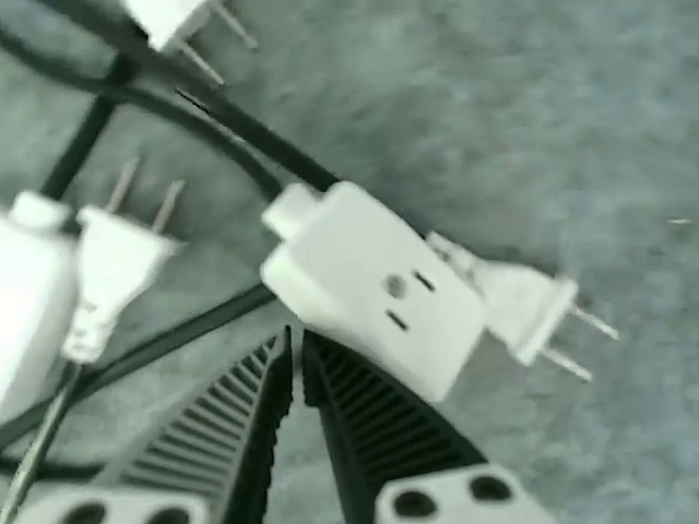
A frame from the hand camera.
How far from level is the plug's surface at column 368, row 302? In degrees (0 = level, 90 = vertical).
30°
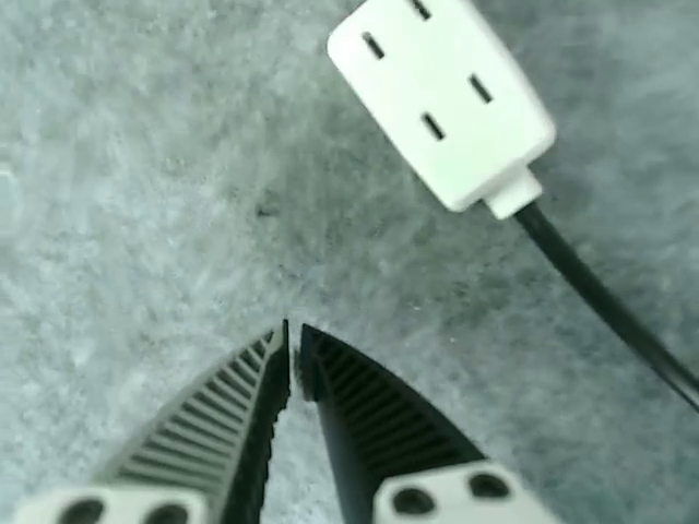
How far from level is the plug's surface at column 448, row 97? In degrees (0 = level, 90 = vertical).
2°
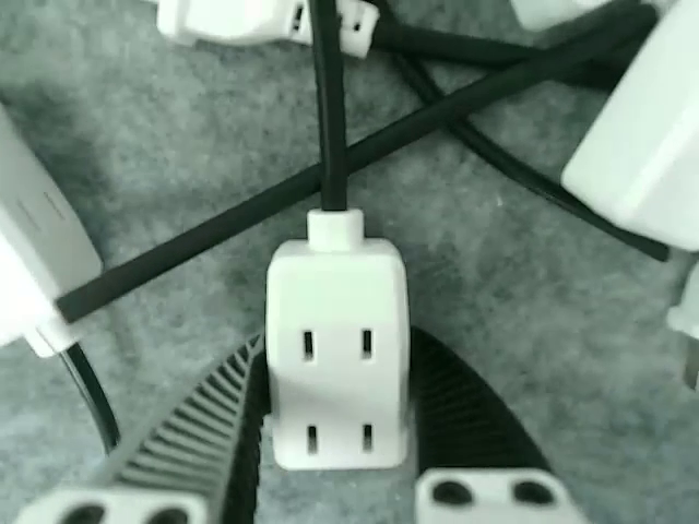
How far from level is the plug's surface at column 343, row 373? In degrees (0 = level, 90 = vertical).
5°
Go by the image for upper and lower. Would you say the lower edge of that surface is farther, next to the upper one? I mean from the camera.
Yes
